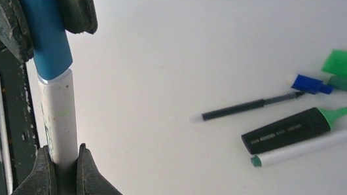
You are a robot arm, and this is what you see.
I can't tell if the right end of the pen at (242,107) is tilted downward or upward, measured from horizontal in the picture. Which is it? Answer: upward
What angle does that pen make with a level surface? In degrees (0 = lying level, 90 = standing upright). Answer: 0 deg
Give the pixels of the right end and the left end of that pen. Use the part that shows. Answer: (304,92) and (190,120)
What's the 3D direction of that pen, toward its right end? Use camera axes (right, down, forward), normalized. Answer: (0.96, -0.27, 0.01)
